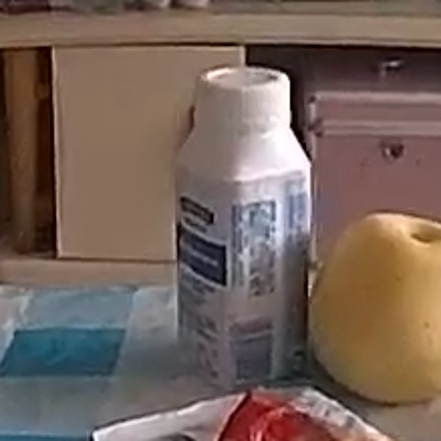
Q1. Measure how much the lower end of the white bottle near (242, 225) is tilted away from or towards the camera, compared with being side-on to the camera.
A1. Away by 15 degrees

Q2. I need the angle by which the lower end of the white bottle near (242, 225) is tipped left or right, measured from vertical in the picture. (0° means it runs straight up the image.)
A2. 0 degrees

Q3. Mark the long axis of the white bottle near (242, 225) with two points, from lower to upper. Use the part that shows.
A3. (242, 389) and (241, 61)

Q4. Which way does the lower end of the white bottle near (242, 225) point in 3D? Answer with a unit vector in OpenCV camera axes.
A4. x=0.01, y=0.97, z=0.24

